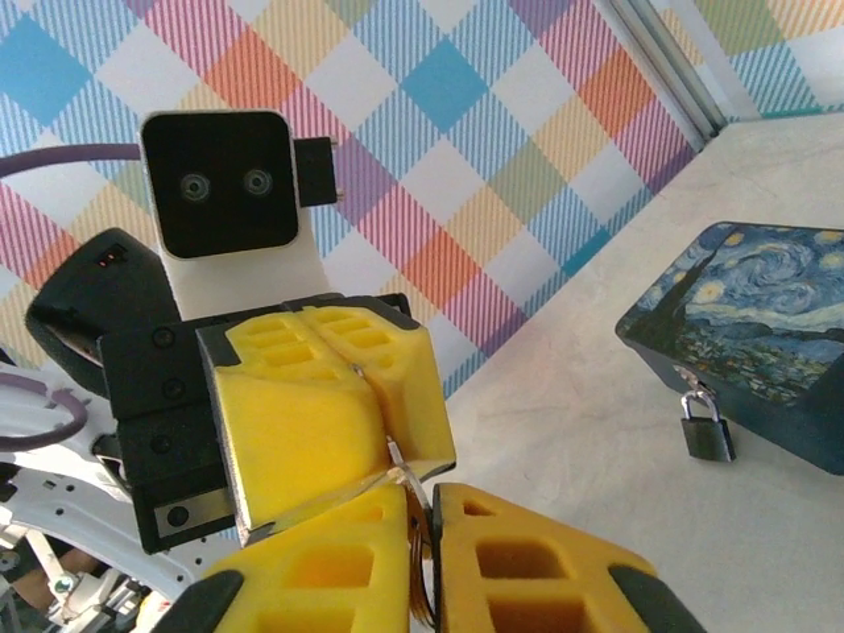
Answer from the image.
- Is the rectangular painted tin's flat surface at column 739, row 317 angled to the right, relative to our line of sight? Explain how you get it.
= Normal (right, down, forward): [-0.70, -0.64, -0.32]
Result: no
